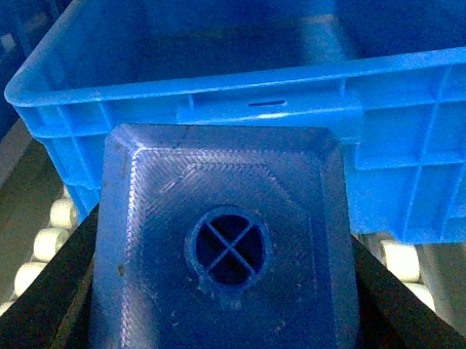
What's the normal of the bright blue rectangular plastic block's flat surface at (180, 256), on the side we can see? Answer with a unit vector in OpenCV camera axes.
(0.10, 0.00, -1.00)
